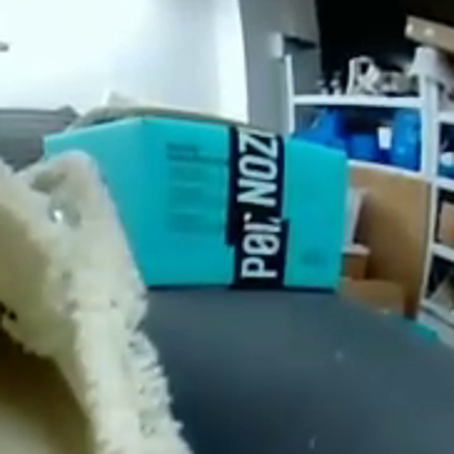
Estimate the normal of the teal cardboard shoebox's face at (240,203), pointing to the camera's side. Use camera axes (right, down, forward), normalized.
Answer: [0.52, 0.15, -0.84]
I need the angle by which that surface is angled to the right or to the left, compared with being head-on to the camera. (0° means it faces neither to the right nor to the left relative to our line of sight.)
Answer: 33 degrees to the right.
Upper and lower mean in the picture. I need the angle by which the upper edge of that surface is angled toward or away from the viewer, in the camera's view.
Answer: 8 degrees toward the viewer.
